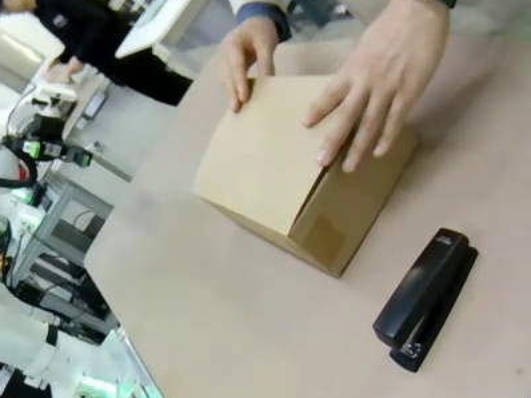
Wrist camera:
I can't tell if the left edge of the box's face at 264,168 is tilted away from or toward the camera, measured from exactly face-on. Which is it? Away from the camera.
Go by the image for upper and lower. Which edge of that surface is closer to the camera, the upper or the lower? The lower edge.
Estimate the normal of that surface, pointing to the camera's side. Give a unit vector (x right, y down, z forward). (-0.67, -0.49, -0.55)
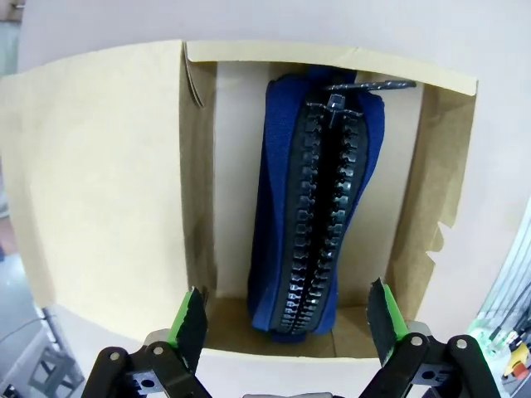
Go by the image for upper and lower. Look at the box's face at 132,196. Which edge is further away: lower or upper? The lower edge.
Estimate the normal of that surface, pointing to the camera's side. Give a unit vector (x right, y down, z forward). (-0.17, 0.33, -0.93)
